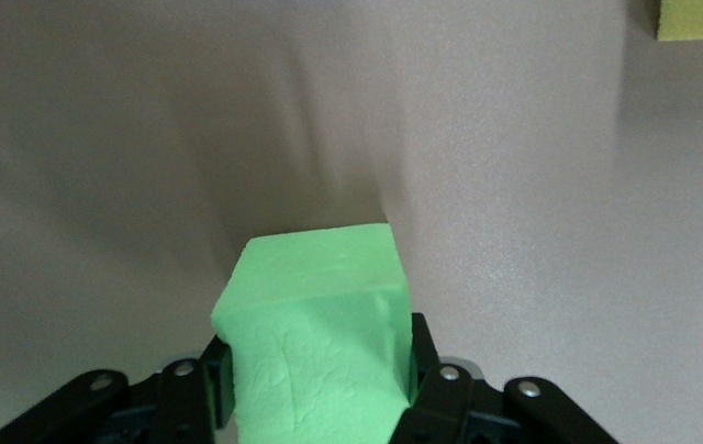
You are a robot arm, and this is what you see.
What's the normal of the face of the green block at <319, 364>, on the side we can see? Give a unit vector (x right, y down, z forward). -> x=0.03, y=0.24, z=-0.97
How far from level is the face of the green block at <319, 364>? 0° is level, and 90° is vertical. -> 9°
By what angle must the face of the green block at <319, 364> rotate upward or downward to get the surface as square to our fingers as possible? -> Turn it up by 4°
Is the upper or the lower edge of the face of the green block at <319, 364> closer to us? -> Upper
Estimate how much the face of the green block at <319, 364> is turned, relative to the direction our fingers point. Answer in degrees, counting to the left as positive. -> -2
